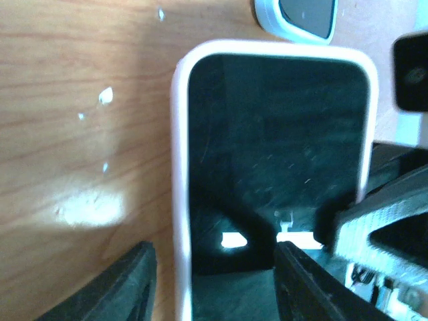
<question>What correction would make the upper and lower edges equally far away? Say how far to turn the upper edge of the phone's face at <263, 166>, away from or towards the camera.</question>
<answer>turn it 15° away from the camera</answer>
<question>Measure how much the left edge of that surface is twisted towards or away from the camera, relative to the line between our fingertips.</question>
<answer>16° towards the camera</answer>
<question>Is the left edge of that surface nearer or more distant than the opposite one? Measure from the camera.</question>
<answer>nearer</answer>
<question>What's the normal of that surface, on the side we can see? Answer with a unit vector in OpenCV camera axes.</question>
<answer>x=0.28, y=0.21, z=-0.94</answer>
